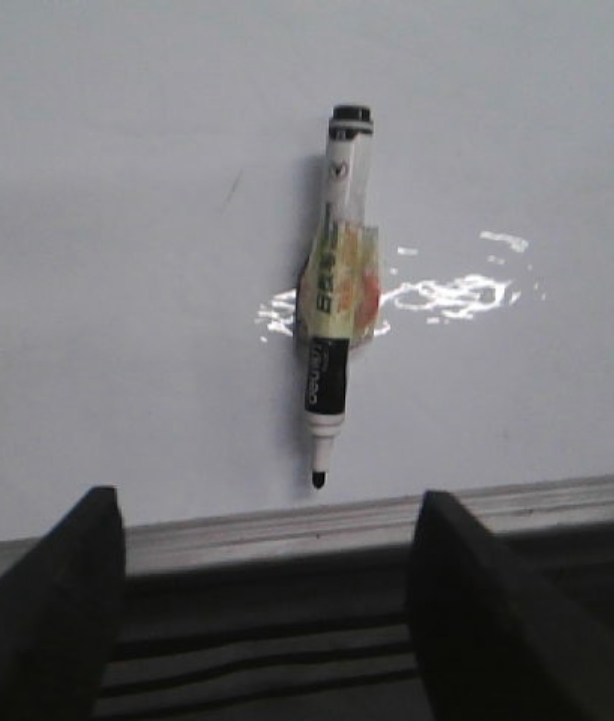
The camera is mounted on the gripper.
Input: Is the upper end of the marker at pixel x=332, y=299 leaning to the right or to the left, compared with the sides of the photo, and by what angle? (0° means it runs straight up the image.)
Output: 5° right
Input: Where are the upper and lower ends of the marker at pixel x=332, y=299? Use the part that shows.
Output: x=348, y=105 and x=318, y=487
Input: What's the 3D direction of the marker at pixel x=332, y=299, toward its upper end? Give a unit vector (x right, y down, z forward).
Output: [0.07, -0.98, -0.18]
